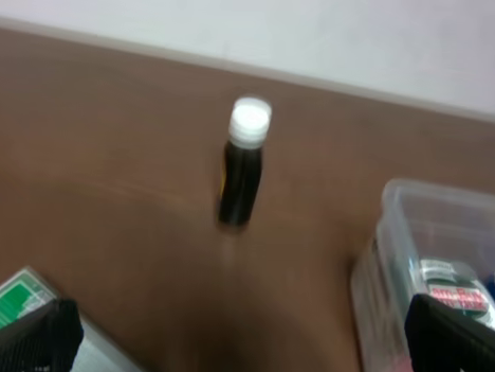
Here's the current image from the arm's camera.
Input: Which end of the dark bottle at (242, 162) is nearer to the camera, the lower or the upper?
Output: upper
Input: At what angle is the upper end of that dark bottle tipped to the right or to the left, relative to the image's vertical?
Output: right by 8 deg
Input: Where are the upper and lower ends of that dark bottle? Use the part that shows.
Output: (251, 97) and (233, 225)
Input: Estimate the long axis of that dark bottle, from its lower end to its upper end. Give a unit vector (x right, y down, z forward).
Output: (0.13, -0.83, -0.54)
